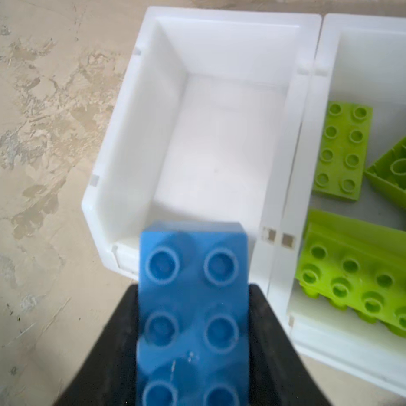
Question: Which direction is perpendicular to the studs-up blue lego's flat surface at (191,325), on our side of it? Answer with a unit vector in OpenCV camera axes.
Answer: [0.07, 0.00, -1.00]

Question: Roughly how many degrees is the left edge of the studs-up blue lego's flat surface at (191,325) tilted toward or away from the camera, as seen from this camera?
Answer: 2 degrees toward the camera

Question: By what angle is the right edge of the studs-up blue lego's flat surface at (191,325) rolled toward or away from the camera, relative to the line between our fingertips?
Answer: 2 degrees away from the camera

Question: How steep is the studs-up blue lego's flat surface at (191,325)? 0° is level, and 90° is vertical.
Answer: 20 degrees

